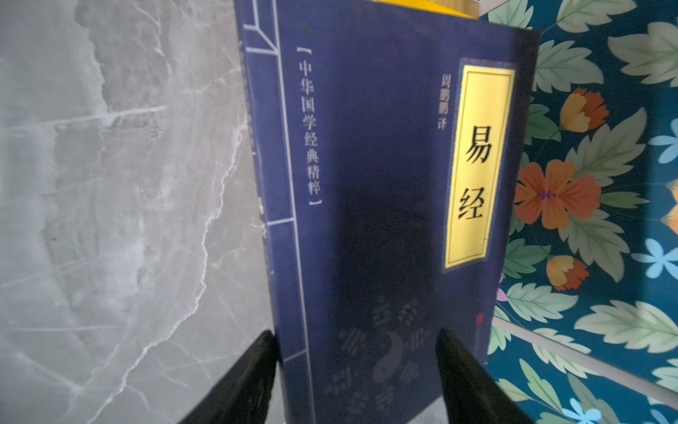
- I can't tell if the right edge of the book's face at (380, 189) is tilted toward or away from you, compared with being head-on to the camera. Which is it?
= away from me
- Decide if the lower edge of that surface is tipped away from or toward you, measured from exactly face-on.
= away from me
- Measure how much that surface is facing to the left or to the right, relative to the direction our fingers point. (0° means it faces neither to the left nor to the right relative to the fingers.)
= 28 deg to the right
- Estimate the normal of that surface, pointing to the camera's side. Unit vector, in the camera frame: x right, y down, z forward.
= [0.41, 0.22, -0.89]
